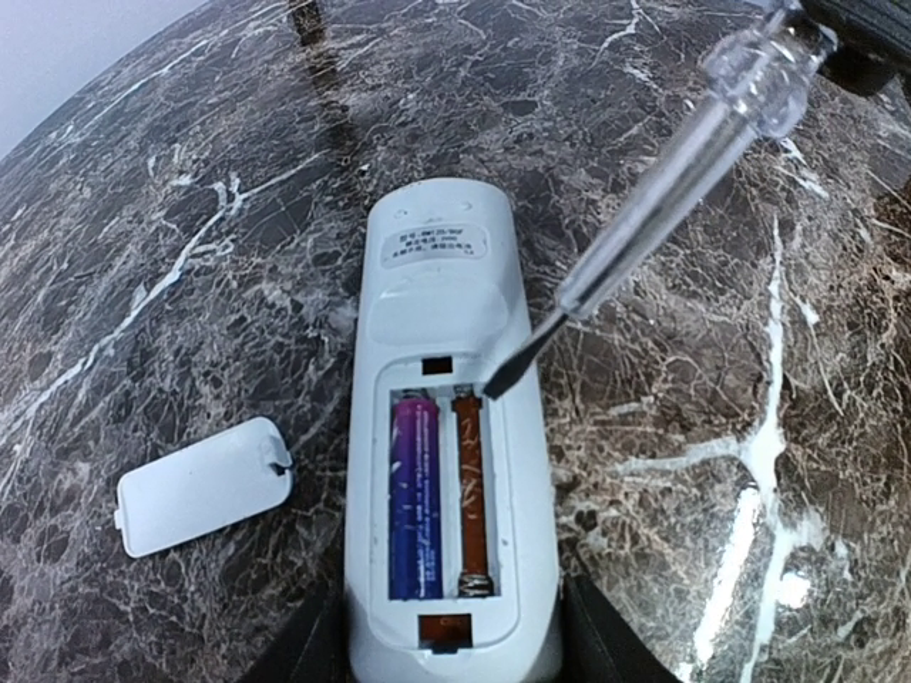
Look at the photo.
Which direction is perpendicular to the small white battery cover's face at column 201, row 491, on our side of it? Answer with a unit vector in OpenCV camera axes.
x=-0.11, y=-0.49, z=-0.86
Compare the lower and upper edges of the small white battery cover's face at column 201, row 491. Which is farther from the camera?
Upper
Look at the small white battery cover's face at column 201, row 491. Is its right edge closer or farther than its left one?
Closer
